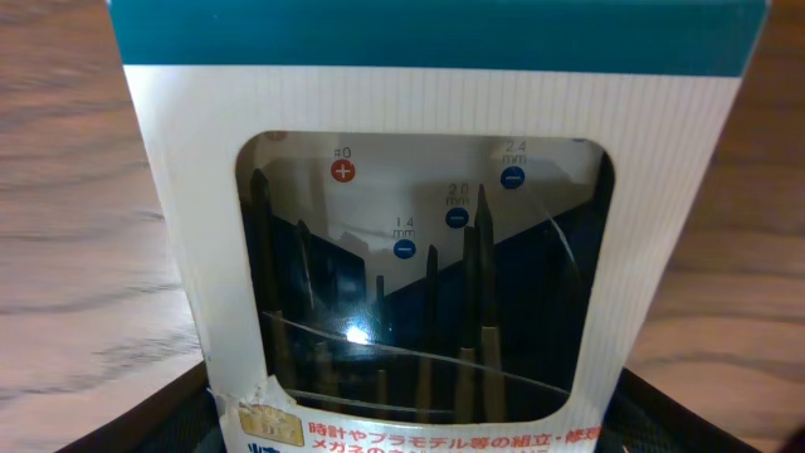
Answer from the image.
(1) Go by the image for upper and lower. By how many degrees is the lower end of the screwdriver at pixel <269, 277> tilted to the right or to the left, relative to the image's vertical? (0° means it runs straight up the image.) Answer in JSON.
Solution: {"direction": "right", "degrees": 8}
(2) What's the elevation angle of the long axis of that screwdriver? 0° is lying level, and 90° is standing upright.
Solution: 15 degrees
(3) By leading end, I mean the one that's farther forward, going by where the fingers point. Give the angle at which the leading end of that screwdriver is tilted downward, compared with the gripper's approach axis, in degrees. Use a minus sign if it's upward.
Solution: -75
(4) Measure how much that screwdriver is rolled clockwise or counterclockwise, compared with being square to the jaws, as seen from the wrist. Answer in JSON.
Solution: {"direction": "CCW", "degrees": 5}
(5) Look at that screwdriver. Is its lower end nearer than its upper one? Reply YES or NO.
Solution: NO
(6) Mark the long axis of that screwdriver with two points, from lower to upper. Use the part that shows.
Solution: <284, 390> and <255, 169>
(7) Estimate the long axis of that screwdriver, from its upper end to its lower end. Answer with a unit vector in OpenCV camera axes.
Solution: x=0.07, y=0.98, z=0.17
